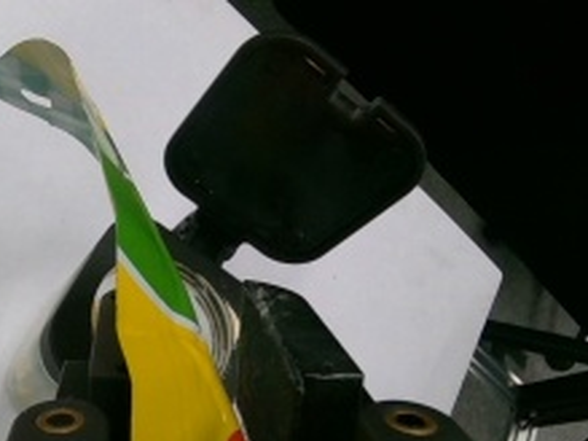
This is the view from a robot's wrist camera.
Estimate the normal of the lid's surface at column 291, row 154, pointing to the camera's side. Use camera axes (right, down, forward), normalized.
x=-0.19, y=0.56, z=-0.81
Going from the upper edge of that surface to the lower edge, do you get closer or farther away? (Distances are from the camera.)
Farther away
